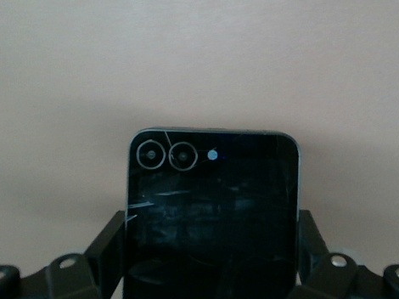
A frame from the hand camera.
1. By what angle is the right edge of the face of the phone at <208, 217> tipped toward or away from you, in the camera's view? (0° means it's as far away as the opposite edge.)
3 degrees toward me
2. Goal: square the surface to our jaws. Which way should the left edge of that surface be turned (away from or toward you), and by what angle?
turn it 2 degrees away from me
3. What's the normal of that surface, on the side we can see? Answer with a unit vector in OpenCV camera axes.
(-0.07, 0.06, -1.00)
